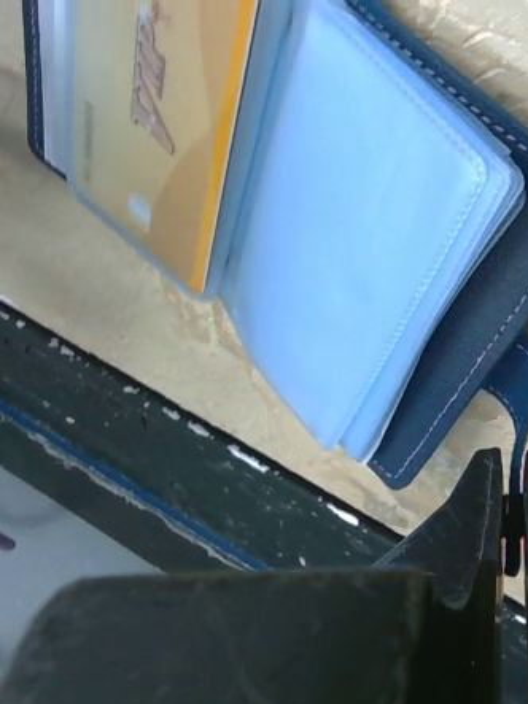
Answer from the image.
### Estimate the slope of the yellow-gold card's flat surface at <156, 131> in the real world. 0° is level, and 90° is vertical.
8 degrees

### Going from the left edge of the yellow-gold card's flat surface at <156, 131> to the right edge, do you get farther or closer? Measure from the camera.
closer

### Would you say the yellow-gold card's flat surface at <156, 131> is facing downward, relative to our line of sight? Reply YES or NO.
YES

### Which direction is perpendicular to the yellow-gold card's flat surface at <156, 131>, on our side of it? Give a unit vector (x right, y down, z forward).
(-0.76, 0.35, -0.54)

